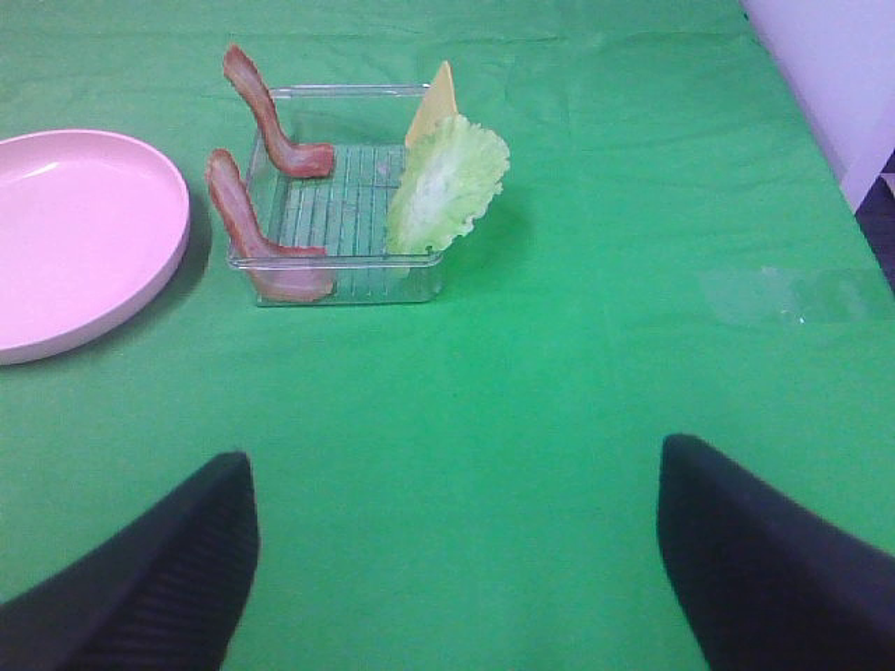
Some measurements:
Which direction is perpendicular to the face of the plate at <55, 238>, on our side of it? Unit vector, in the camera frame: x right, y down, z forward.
x=0.00, y=-0.60, z=-0.80
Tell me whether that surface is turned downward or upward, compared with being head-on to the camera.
Upward
